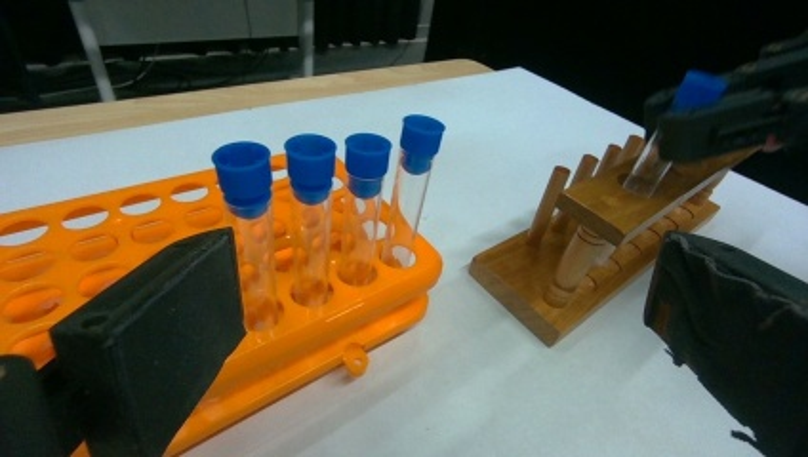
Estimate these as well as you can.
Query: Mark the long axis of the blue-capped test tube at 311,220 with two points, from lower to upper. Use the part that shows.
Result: 311,305 and 312,134
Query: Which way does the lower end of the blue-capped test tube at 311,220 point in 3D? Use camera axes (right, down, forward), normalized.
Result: x=-0.15, y=0.74, z=0.66
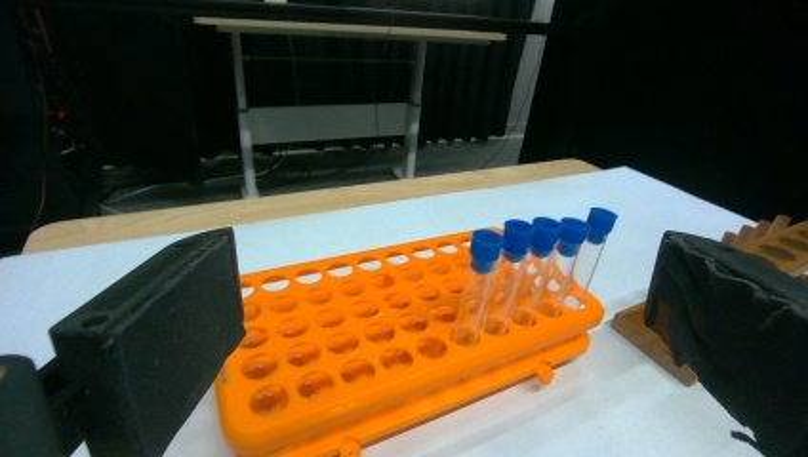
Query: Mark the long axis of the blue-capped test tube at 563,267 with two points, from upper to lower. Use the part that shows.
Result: 577,219 and 549,314
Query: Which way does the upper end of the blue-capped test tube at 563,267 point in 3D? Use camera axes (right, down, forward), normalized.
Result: x=0.04, y=-0.85, z=-0.52
